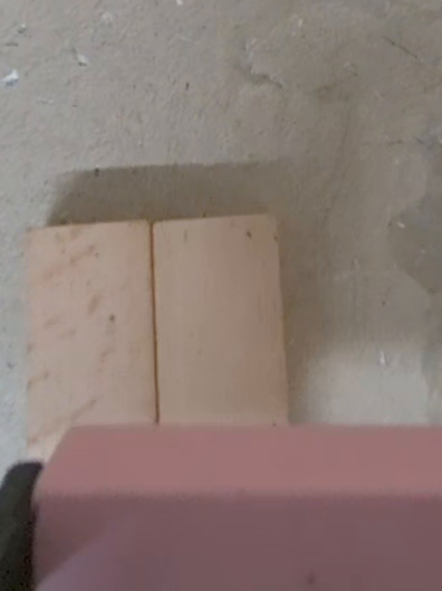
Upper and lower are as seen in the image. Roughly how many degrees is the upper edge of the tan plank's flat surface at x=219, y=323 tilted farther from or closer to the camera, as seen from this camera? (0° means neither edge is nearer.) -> 7° closer to the camera
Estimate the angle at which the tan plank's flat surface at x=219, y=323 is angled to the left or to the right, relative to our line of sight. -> 3° to the left
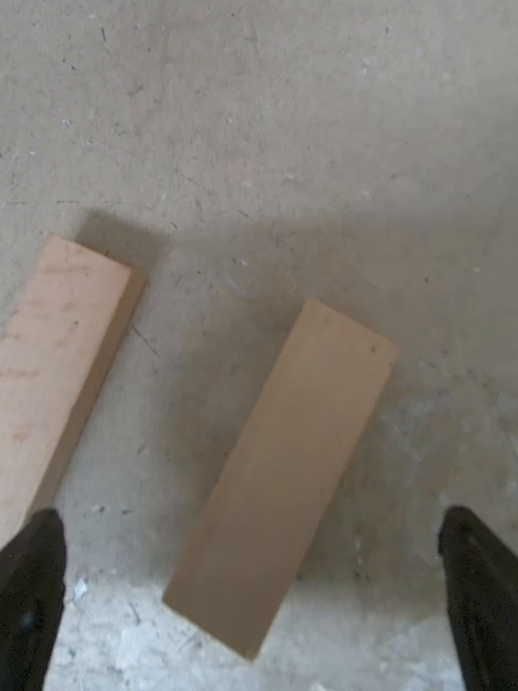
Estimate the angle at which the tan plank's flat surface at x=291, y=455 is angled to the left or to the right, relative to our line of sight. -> 3° to the left
